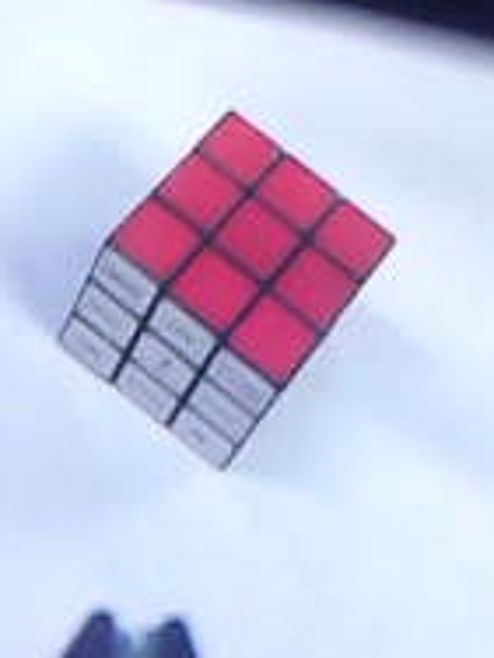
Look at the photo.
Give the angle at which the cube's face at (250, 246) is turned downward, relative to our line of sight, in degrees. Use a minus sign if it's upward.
-26

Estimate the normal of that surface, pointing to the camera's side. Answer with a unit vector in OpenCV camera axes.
(0.23, -0.38, -0.90)

